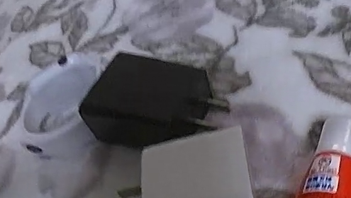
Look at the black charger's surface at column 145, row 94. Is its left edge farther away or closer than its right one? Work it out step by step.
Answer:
Normal (right, down, forward): [-0.21, -0.62, -0.75]
Result: Farther away
